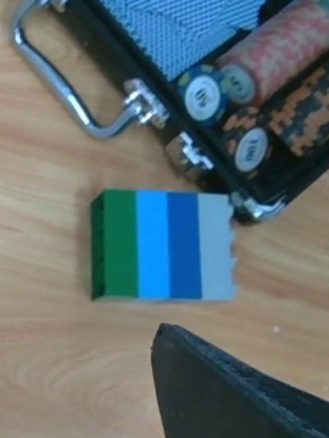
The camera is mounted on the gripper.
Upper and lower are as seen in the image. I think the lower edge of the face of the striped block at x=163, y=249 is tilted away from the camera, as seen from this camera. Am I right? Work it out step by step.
Normal (right, down, forward): [0.36, -0.22, -0.90]
Result: No
